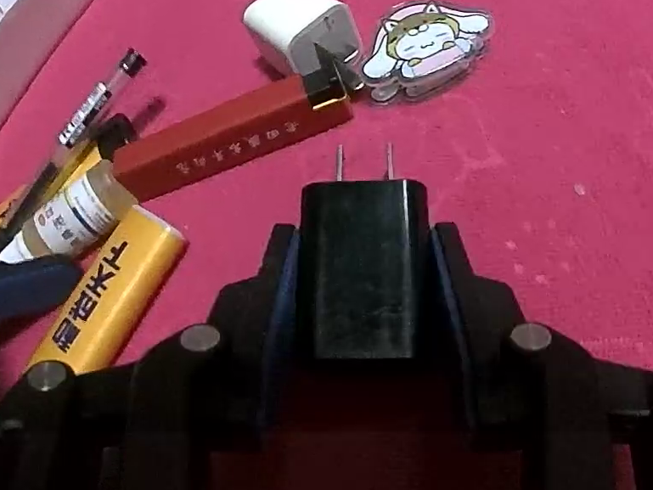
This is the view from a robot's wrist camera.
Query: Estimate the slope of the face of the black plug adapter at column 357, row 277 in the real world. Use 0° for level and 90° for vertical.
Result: 14°
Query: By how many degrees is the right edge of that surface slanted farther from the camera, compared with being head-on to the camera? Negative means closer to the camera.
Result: -4
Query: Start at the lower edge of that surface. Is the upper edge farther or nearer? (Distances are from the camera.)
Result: farther
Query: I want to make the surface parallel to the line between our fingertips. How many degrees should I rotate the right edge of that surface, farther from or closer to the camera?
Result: turn it farther from the camera by 3°
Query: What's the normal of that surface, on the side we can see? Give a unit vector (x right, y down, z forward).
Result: [-0.12, -0.29, -0.95]
